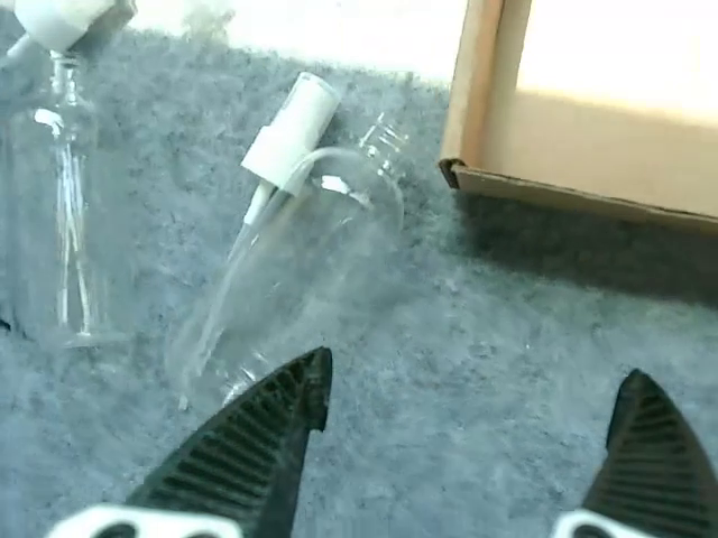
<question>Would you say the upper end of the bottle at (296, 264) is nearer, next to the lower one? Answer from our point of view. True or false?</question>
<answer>True.</answer>
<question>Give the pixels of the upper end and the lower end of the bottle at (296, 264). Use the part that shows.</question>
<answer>(404, 136) and (180, 400)</answer>
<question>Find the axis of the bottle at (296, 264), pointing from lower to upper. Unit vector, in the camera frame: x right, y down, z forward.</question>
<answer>[0.65, -0.75, -0.16]</answer>
